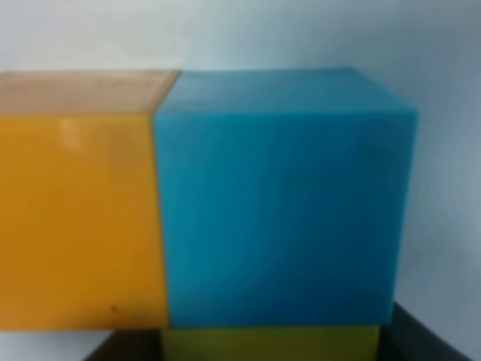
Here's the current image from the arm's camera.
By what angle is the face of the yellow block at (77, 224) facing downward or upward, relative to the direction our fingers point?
down by 1 degree
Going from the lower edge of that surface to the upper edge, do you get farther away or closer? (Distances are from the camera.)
closer
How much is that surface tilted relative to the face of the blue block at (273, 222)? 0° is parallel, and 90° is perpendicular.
3 degrees
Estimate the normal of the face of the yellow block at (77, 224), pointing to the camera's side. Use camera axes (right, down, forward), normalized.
[0.02, 0.39, -0.92]
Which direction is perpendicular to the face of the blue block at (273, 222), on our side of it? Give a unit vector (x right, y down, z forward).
[0.06, 0.38, -0.92]
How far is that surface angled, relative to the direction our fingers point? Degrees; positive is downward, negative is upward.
1
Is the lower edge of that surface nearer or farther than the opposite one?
farther
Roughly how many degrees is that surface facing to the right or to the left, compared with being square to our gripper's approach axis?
right by 3 degrees
